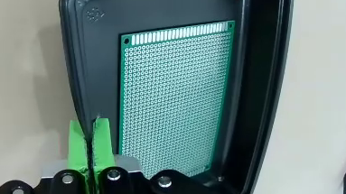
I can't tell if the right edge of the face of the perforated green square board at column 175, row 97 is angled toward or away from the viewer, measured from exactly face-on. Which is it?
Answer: away from the viewer
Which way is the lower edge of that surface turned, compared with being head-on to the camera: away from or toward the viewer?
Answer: away from the viewer
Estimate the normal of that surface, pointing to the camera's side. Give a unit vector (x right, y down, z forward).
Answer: x=0.51, y=0.45, z=-0.74
